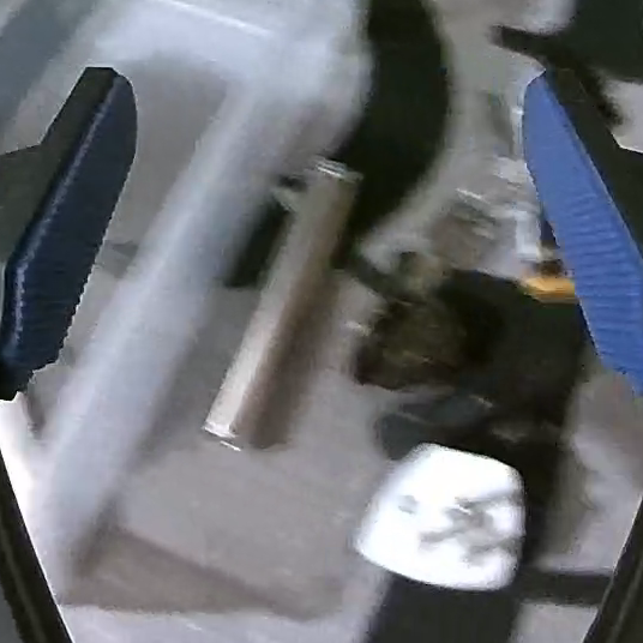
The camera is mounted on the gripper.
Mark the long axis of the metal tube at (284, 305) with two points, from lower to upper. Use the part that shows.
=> (224, 442) and (341, 164)
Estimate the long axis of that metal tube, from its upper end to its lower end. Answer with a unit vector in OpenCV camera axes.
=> [-0.32, 0.89, -0.32]
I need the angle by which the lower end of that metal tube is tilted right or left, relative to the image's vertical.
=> 23° left.
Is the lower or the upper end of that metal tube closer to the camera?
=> Lower.
